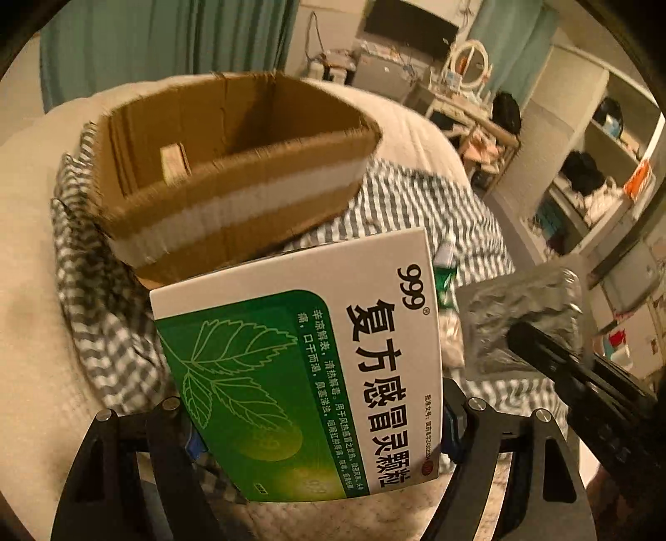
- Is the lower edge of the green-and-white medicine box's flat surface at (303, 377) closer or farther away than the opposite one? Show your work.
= Normal (right, down, forward): (0.02, 0.08, -1.00)
Result: Farther away
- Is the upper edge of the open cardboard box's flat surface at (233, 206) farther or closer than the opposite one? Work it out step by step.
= Normal (right, down, forward): (0.67, 0.68, -0.31)
Result: Closer
